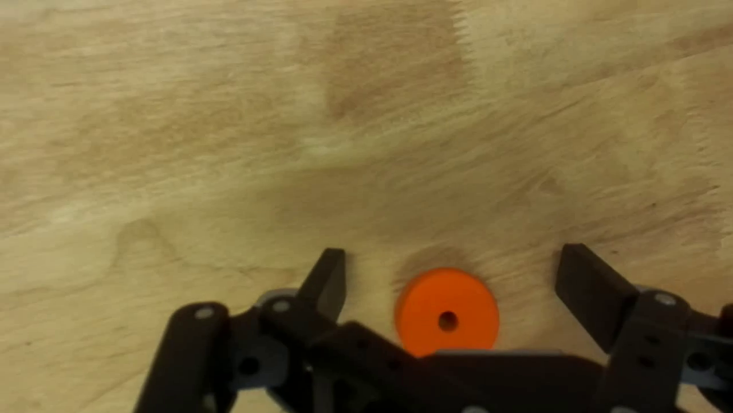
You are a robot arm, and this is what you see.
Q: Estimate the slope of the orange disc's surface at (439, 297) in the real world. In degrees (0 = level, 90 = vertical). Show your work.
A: Normal (right, down, forward): (0.04, 0.02, -1.00)
Up: (0.04, -0.01, -1.00)
Result: 2°
